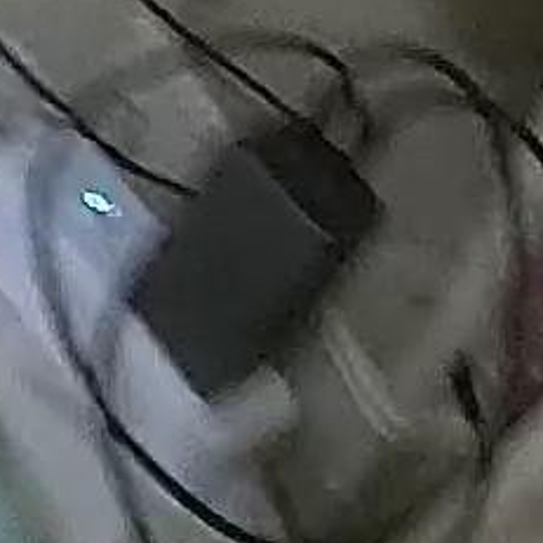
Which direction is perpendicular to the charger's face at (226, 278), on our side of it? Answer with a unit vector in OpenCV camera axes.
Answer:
x=-0.51, y=0.25, z=-0.82
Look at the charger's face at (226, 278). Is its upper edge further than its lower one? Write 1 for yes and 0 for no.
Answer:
0
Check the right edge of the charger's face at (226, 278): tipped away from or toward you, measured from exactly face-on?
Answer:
Toward
